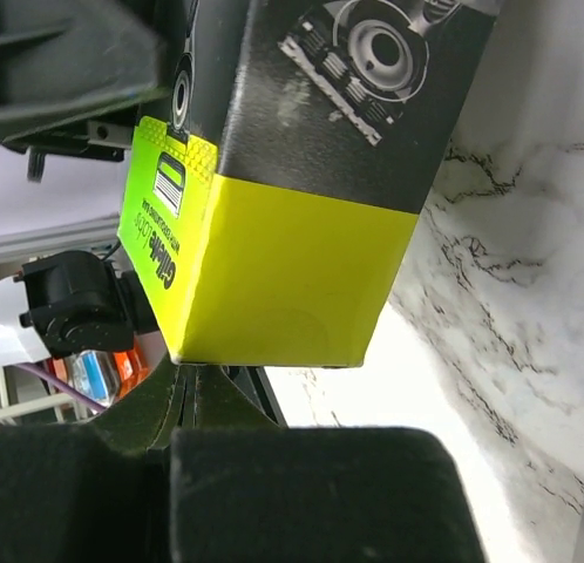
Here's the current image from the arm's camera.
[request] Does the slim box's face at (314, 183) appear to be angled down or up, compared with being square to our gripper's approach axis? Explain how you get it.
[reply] Normal (right, down, forward): (0.31, 0.36, -0.88)
Fingers: (-0.12, -0.76, 0.64)
Result: Up.
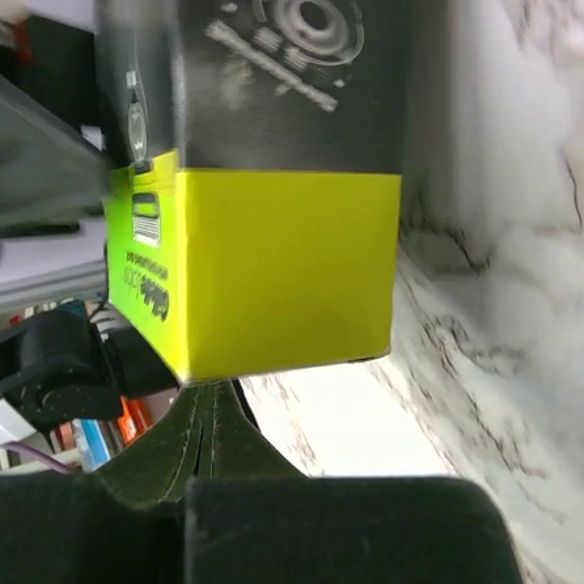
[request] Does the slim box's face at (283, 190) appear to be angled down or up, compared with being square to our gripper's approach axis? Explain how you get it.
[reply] Normal (right, down, forward): (0.34, 0.10, -0.94)
Fingers: (-0.08, -0.73, 0.68)
Result: Up.
